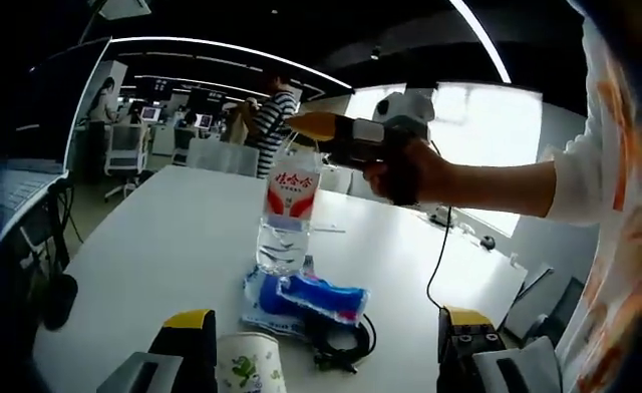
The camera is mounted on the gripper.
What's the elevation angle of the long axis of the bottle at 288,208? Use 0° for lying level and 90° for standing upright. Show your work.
Ends: upper 301,141; lower 277,275
Axis, lower to upper (right, down, forward): x=0.19, y=-0.98, z=0.01
Up: x=0.28, y=-0.94, z=-0.21
Result: 76 degrees
